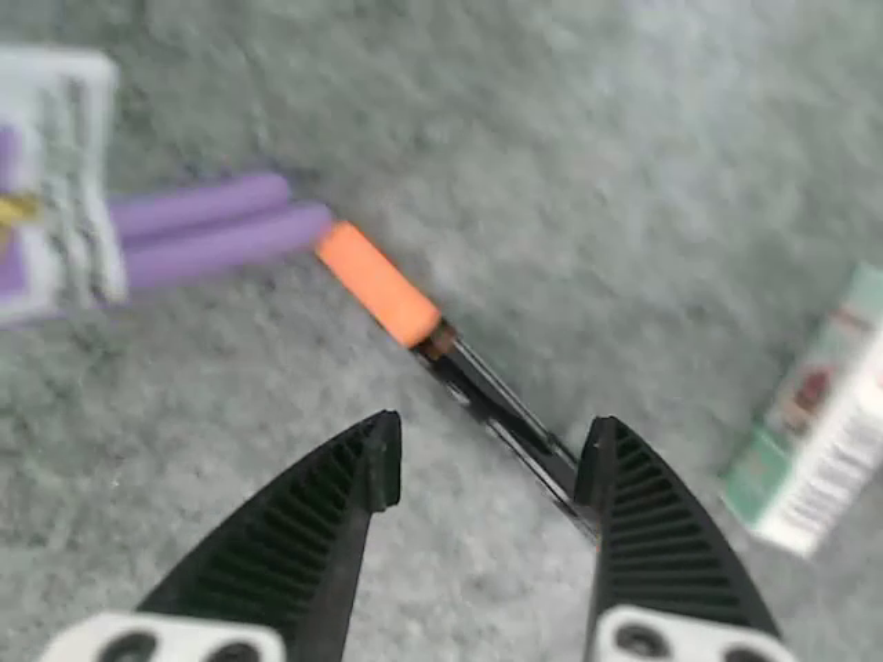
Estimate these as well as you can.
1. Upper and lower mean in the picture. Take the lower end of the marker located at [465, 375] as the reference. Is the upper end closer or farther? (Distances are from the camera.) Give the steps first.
Ends: upper [327, 231]; lower [608, 525]
Axis, lower to upper (right, down, forward): (-0.65, -0.69, -0.31)
Result: Closer.
